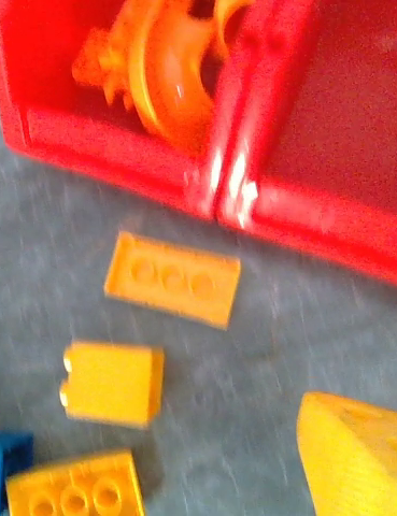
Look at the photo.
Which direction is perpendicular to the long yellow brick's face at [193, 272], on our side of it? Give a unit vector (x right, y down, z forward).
[-0.14, -0.13, -0.98]
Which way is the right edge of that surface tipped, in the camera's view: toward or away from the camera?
toward
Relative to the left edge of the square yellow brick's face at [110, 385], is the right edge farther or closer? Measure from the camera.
closer
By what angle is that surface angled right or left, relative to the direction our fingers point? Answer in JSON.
{"direction": "left", "degrees": 17}
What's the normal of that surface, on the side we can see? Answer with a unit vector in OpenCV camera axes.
[-0.12, -0.17, -0.98]
